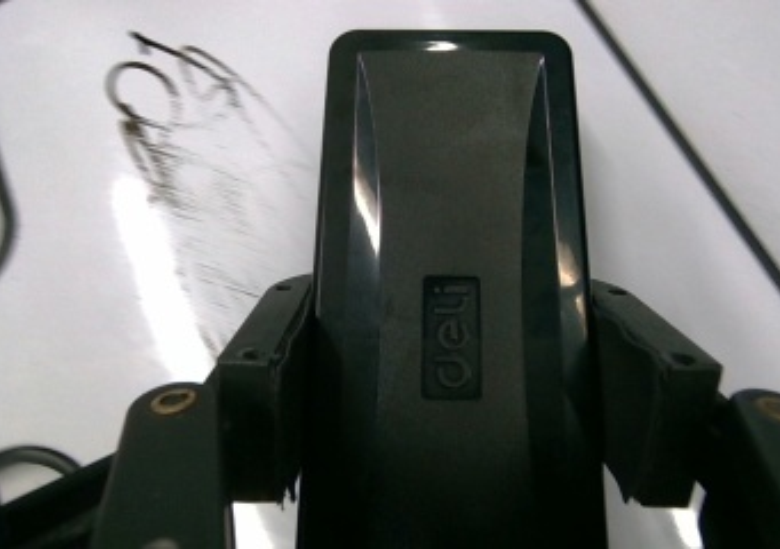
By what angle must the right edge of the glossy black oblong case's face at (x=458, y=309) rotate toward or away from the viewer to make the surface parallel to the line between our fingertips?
Turn it away from the viewer by 3°.
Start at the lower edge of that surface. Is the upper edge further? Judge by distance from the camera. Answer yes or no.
Yes.
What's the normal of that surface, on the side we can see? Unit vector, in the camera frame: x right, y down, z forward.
x=-0.06, y=-0.24, z=-0.97
